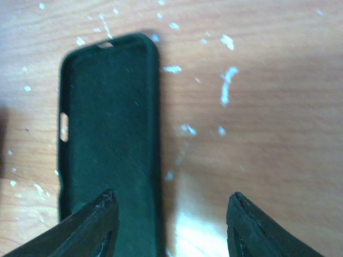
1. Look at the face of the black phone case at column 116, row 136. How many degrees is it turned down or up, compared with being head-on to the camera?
0 degrees.
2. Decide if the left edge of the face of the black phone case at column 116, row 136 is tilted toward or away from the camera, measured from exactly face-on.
Away.
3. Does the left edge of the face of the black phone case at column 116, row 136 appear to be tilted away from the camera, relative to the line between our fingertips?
Yes.
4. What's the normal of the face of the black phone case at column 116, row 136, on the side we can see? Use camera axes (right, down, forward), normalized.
x=-0.42, y=-0.03, z=-0.91
